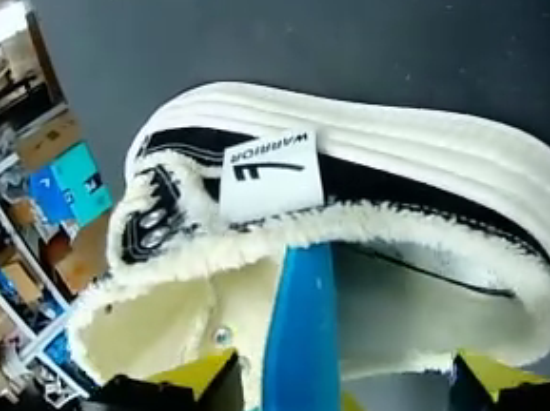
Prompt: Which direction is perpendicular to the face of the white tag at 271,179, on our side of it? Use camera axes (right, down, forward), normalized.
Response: x=-0.39, y=-0.52, z=-0.76

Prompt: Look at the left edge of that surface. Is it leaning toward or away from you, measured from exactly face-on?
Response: away from me

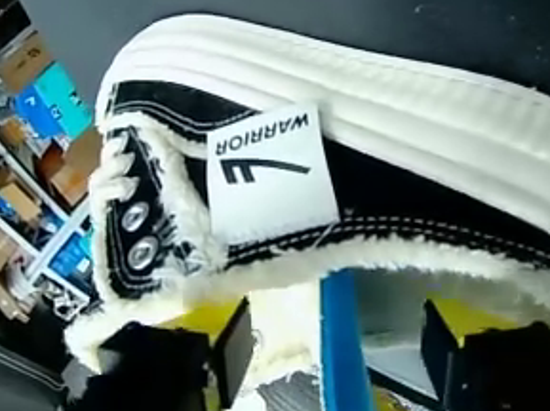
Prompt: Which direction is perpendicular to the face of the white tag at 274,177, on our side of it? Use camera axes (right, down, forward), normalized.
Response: x=-0.46, y=-0.28, z=-0.84

